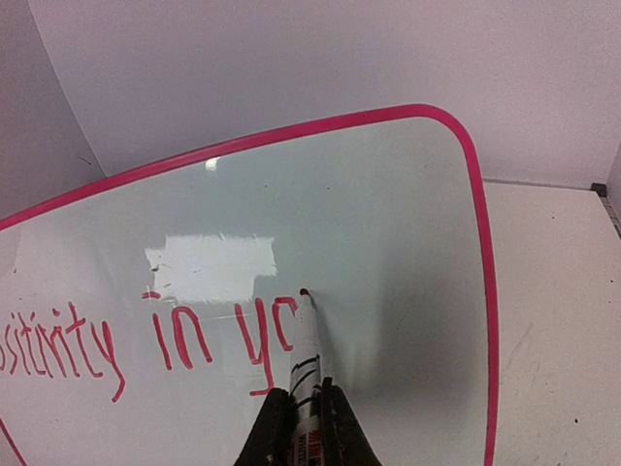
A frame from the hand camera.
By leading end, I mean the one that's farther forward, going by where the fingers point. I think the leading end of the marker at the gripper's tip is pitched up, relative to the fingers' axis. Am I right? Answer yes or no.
No
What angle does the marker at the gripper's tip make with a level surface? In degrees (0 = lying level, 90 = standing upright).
27°
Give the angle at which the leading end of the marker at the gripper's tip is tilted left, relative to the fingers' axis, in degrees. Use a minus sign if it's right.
-1
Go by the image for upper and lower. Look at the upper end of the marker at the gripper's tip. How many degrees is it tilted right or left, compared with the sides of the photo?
0°
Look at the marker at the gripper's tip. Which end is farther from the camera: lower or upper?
Upper
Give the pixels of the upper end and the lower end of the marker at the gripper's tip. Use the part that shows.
(306, 288) and (306, 465)
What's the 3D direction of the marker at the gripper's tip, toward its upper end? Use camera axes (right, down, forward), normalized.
x=-0.01, y=-0.24, z=0.97
